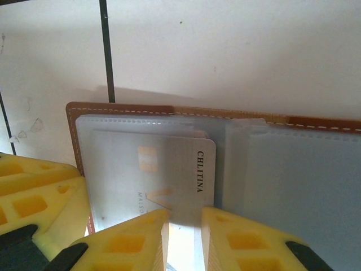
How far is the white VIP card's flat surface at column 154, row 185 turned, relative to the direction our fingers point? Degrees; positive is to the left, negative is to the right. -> 18
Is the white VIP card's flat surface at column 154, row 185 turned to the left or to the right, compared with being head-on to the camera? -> left
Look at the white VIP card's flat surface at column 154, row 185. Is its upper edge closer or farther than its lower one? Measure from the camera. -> closer
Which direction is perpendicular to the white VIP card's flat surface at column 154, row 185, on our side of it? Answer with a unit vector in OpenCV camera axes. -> x=-0.31, y=0.29, z=-0.90
